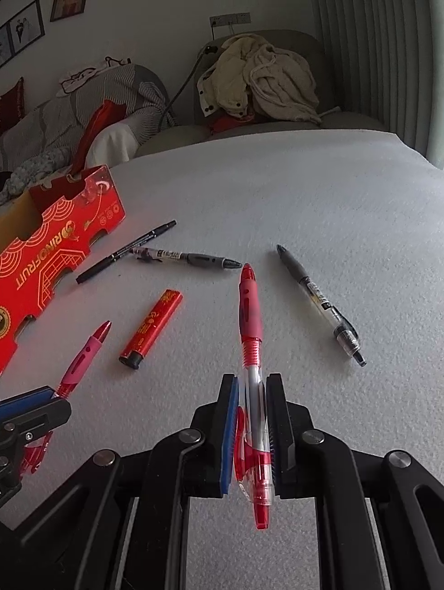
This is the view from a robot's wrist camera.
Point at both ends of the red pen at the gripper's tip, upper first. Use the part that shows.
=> column 248, row 264 and column 258, row 529
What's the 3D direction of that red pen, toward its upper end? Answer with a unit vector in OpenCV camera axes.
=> [0.03, -0.76, 0.65]
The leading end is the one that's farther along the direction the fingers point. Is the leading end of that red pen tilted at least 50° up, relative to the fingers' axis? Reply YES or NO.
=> NO
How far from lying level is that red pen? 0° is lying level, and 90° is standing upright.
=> 3°.
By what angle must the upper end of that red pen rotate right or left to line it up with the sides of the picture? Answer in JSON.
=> {"turn": "right", "degrees": 2}
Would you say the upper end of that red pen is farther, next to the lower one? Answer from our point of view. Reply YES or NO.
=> YES
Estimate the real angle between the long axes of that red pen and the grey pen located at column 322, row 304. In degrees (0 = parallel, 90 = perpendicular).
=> 20°.
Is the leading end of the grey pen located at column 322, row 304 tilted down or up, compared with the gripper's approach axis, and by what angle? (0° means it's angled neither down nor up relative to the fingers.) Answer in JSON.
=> {"direction": "up", "degrees": 32}
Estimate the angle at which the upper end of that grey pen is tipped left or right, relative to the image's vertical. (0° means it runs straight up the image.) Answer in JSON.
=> {"direction": "left", "degrees": 37}
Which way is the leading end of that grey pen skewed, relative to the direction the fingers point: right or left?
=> Left.
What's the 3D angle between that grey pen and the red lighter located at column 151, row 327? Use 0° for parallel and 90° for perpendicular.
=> 41°.
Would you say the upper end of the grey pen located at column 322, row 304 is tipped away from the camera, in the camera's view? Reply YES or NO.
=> YES
